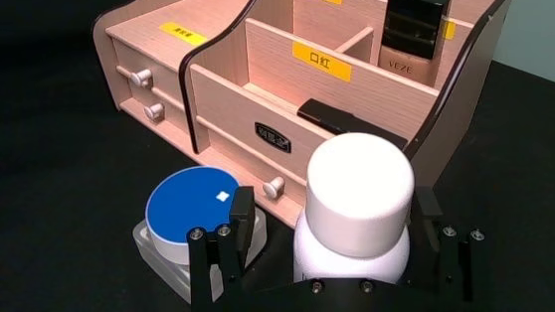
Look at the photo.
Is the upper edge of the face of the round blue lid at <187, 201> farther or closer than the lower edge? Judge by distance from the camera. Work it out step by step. Normal (right, down, forward): (-0.04, -0.71, -0.70)
Result: farther
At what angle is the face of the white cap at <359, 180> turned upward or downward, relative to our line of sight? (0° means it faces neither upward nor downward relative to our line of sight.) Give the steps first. Normal (right, down, forward): (-0.09, -0.58, -0.81)
Result: upward by 32 deg
